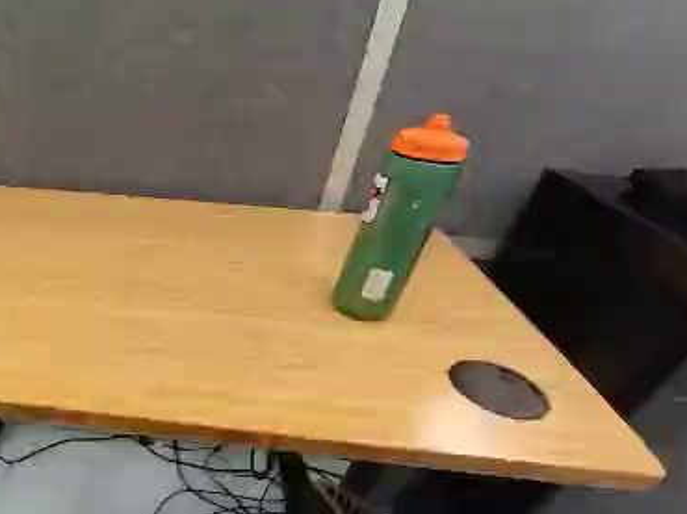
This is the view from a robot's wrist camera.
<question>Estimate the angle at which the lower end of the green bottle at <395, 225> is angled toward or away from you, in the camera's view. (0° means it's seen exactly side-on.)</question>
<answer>away by 18 degrees</answer>
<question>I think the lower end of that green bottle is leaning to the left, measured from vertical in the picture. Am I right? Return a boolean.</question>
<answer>true</answer>
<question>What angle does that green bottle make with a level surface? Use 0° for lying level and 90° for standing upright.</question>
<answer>89 degrees</answer>
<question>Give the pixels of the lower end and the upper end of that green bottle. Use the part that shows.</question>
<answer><356, 318> and <440, 115></answer>
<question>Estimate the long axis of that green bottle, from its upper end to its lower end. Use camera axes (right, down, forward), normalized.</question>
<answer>x=-0.26, y=0.89, z=0.37</answer>
